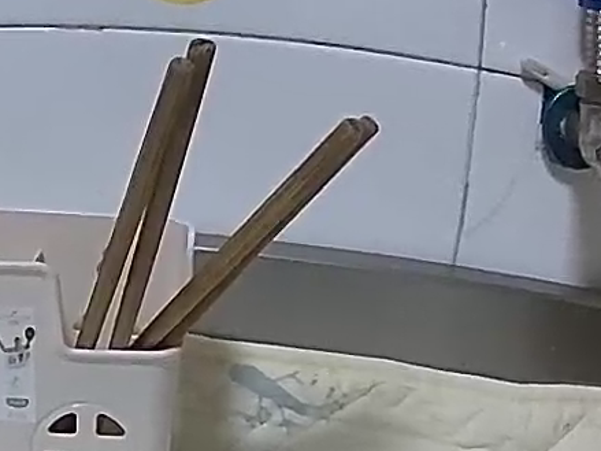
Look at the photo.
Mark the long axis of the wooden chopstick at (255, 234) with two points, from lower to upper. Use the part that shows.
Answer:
(141, 352) and (367, 115)
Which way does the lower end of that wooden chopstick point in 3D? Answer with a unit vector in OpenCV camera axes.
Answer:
[-0.62, 0.61, 0.50]
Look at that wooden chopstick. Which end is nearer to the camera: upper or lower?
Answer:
The upper end
